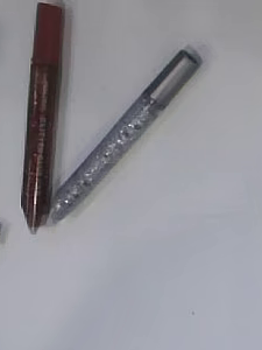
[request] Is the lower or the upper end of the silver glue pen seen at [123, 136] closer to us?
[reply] upper
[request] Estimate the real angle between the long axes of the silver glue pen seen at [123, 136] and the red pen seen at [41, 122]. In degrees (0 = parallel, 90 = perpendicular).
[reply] 38°
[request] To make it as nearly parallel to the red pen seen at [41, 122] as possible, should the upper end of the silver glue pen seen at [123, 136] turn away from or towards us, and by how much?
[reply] turn it 21° away from us
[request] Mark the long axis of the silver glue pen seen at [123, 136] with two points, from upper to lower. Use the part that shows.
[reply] [194, 54] and [50, 219]
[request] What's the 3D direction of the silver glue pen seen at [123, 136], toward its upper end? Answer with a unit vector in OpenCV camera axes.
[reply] x=0.60, y=-0.70, z=-0.39
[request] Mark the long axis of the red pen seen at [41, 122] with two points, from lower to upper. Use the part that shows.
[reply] [32, 232] and [51, 4]
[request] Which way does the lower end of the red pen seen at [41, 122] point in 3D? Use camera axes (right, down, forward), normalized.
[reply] x=-0.12, y=0.99, z=0.05
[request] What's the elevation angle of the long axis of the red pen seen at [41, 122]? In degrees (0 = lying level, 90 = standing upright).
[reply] 3°
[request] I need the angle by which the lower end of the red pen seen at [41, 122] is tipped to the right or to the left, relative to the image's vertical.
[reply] 5° left
